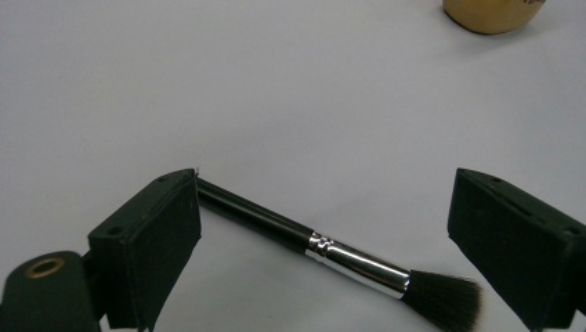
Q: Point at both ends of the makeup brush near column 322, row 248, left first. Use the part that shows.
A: column 193, row 187 and column 477, row 320
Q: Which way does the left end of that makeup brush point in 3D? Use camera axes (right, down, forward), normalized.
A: [-0.90, -0.36, 0.25]
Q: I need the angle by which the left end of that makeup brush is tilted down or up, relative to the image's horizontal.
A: Up by 25°
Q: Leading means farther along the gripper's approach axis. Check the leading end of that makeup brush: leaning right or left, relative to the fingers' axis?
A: Left
